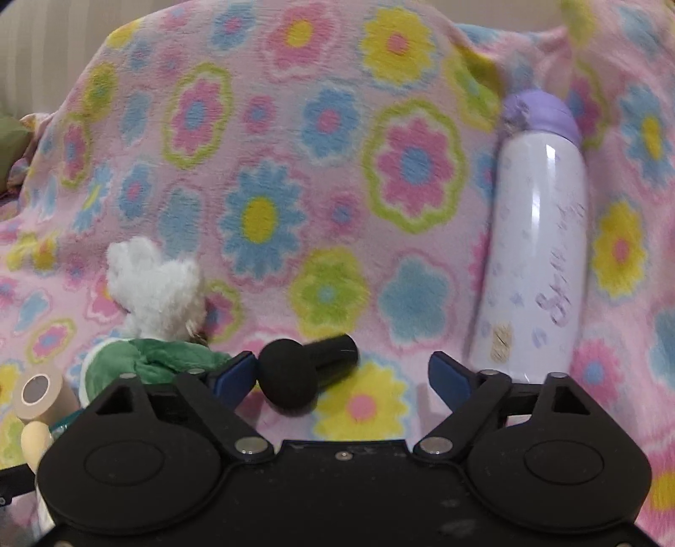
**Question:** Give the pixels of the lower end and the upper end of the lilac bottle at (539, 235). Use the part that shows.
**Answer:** (513, 380) and (538, 88)

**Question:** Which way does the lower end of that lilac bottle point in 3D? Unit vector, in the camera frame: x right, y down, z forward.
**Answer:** [-0.25, 0.96, -0.12]

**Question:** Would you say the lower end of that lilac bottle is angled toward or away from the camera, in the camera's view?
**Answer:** toward

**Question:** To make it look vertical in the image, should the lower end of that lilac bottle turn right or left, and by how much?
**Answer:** turn it 5 degrees right

